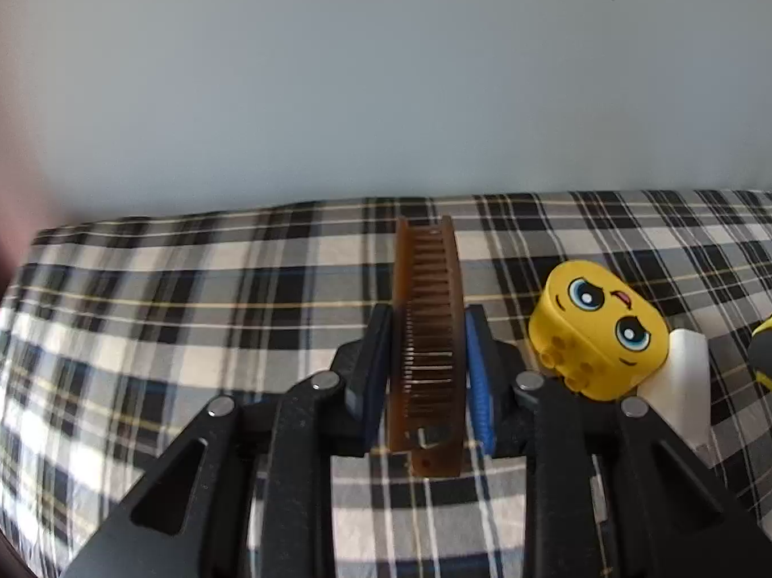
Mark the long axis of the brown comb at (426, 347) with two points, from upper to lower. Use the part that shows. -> (430, 216) and (423, 477)
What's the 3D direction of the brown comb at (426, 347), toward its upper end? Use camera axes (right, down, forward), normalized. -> x=0.09, y=-0.89, z=0.46
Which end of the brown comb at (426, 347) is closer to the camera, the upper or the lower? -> lower
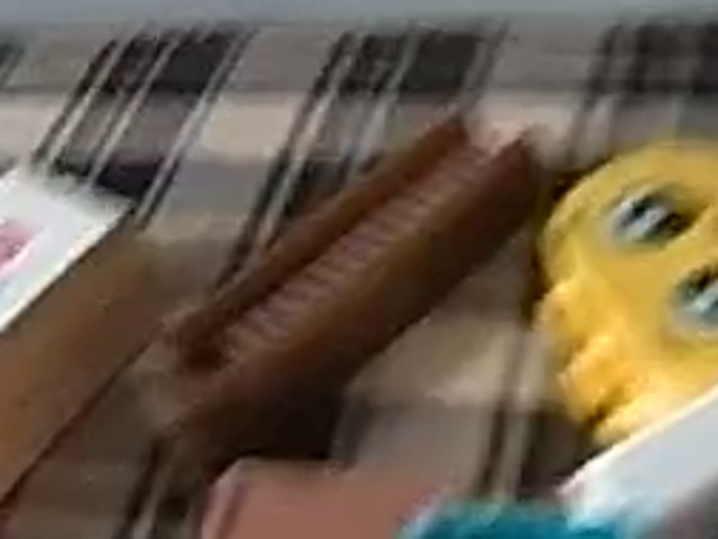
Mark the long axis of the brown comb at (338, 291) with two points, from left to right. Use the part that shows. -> (162, 451) and (521, 133)
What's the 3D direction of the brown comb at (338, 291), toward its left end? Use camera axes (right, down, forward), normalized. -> x=-0.70, y=0.58, z=-0.41
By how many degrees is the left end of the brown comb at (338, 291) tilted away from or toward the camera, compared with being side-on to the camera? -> toward by 24 degrees
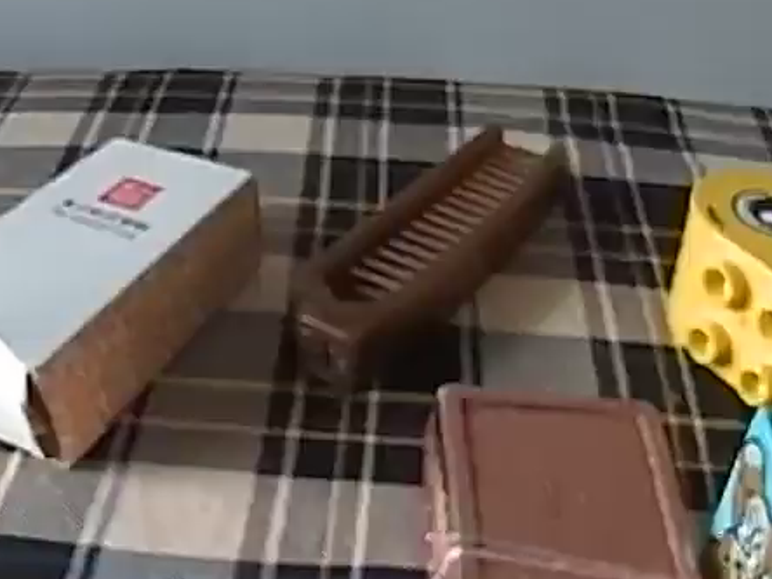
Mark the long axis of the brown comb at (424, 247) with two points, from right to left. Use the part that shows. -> (550, 142) and (297, 351)
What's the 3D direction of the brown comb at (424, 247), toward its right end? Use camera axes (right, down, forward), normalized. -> x=0.55, y=-0.46, z=0.69
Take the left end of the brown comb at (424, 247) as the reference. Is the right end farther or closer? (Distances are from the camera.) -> farther
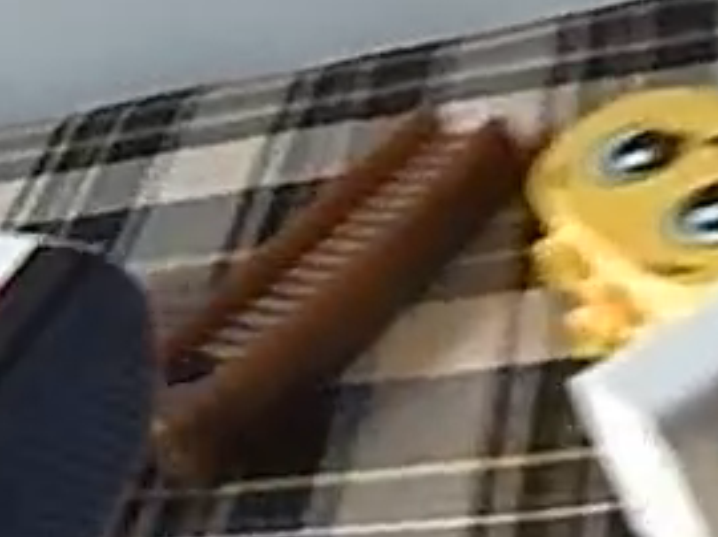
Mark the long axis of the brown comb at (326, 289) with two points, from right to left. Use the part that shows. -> (502, 118) and (151, 459)
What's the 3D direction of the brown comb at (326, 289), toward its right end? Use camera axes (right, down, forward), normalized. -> x=0.63, y=-0.61, z=0.48
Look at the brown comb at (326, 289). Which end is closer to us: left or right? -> left
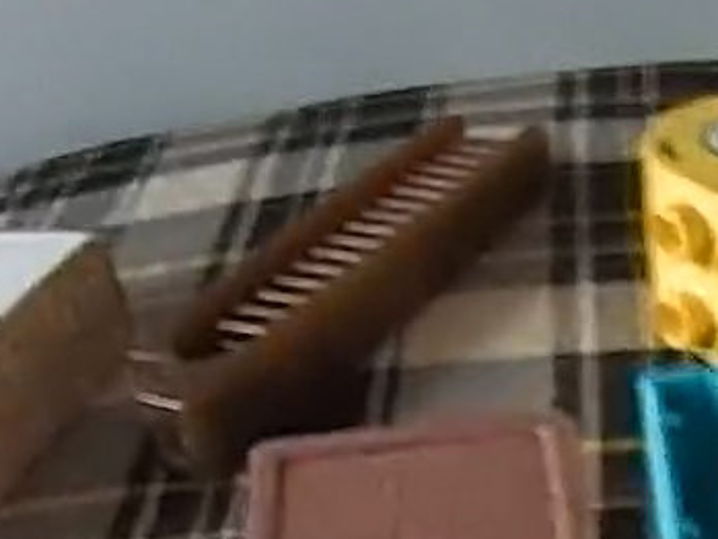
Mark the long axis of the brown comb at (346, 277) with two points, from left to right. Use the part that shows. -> (168, 444) and (534, 121)
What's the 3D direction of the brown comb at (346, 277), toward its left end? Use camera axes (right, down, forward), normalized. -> x=-0.58, y=0.52, z=-0.63
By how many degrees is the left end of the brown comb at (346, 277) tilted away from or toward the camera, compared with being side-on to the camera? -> toward by 40 degrees
